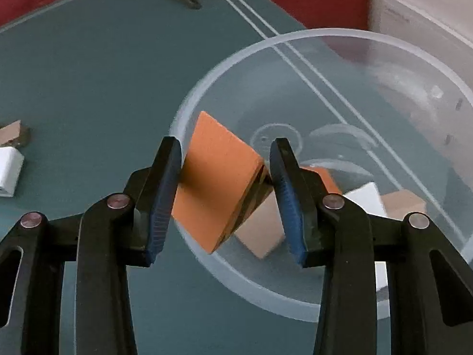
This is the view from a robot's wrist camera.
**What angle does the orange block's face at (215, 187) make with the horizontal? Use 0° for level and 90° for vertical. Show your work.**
Normal (right, down, forward): [-0.54, 0.22, -0.81]
Up: [-0.13, -0.49, -0.86]
Result: 49°

